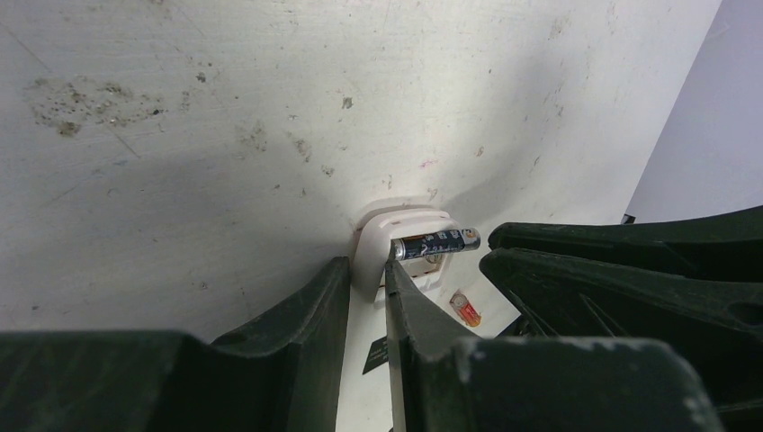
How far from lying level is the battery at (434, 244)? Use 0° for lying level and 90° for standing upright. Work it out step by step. Ends: right (480, 237); left (389, 250)
Axis, left to right (right, down, forward): [0.83, -0.07, 0.55]
Up: [0.70, 0.40, -0.59]
Result: 13°
